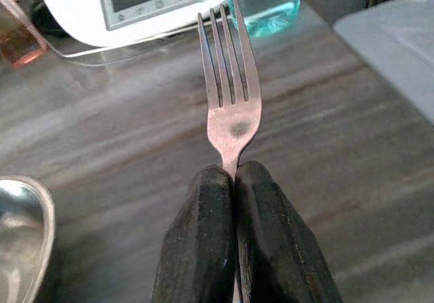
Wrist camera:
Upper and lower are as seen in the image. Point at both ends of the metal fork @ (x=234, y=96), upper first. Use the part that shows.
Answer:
(x=245, y=0) and (x=224, y=179)
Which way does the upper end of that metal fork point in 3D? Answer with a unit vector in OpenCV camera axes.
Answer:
[0.12, -0.88, 0.46]
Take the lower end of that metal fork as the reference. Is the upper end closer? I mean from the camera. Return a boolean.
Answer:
False
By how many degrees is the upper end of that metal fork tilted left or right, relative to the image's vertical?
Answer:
Right by 7 degrees.
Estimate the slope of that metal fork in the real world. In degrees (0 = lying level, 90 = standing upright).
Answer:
13 degrees.
